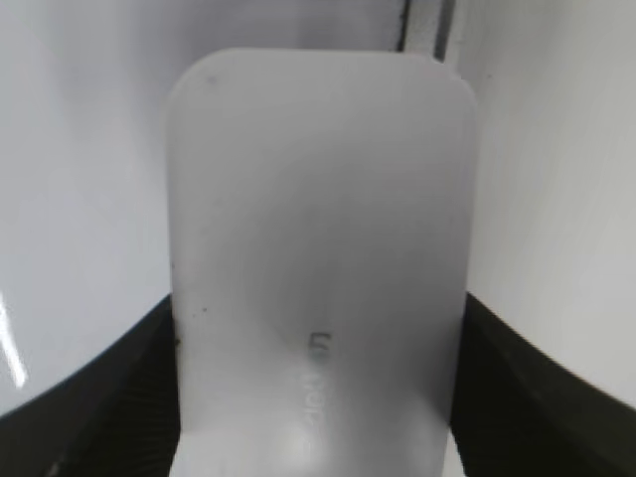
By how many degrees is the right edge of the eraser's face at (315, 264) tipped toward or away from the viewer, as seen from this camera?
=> 0°
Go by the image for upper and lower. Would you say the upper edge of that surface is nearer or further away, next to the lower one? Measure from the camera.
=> nearer
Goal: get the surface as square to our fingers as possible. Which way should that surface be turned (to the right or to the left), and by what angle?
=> turn it 1° right
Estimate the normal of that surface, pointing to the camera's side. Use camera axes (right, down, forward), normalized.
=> (0.00, 0.25, -0.97)
